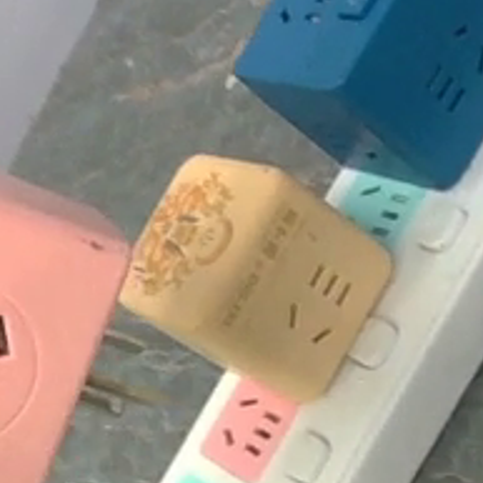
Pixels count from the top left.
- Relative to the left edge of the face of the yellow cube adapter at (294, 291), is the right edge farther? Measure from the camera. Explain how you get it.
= Normal (right, down, forward): (0.51, 0.23, -0.83)
Result: yes
